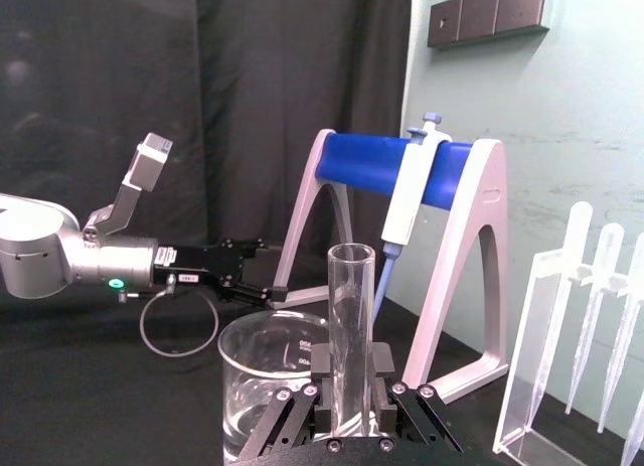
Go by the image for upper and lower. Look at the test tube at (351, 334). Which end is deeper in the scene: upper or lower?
the lower end

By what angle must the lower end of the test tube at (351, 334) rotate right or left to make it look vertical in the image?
turn it left by 1°

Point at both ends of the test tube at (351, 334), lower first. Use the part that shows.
(353, 436) and (350, 243)

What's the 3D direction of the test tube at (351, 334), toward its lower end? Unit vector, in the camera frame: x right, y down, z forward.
[0.03, 0.97, 0.25]

